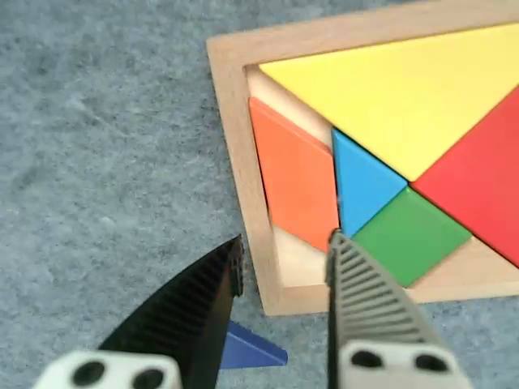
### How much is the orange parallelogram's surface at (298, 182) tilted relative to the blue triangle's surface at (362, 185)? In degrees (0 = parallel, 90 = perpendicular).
2 degrees.

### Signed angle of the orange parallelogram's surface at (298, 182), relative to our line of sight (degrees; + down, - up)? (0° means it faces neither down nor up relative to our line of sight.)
28

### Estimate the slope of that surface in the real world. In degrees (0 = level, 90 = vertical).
2 degrees.

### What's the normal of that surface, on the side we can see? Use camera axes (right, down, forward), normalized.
(-0.08, 0.50, -0.86)

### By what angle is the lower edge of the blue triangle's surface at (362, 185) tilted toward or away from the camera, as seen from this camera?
Away by 28 degrees.

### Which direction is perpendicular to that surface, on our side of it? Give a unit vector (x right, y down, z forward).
(-0.06, 0.48, -0.88)

